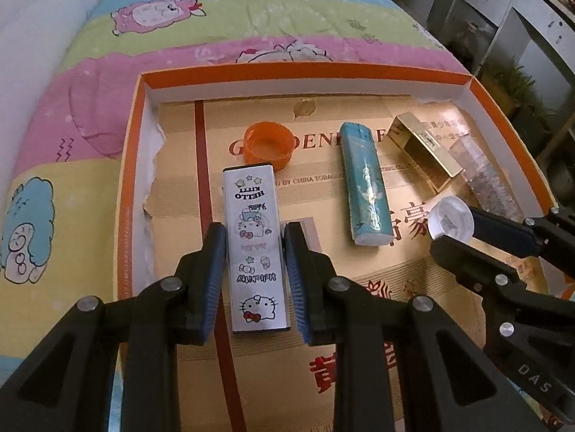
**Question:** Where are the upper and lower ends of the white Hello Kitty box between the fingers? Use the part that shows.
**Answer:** (x=247, y=165) and (x=260, y=332)

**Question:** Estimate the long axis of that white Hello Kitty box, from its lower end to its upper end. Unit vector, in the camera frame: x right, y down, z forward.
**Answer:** (-0.12, -0.95, 0.28)

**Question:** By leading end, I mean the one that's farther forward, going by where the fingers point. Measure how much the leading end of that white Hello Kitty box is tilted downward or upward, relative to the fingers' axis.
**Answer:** 45° upward.

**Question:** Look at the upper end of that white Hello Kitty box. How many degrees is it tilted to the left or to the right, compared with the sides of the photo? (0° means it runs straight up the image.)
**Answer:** 4° to the left.

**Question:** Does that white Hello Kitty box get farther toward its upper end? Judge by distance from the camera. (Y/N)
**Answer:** Y

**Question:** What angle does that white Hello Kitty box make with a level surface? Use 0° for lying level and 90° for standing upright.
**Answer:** 7°.

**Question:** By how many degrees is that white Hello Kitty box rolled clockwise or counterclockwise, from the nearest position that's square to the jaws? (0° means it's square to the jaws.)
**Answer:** 6° counterclockwise.

